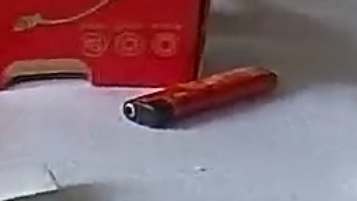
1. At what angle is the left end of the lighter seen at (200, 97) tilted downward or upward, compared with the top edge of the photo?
16 degrees down
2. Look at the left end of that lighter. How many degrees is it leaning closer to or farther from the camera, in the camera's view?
46 degrees closer
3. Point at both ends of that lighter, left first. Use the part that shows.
(125, 121) and (277, 77)
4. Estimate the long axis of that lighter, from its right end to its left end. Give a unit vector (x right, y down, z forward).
[-0.69, 0.22, -0.69]
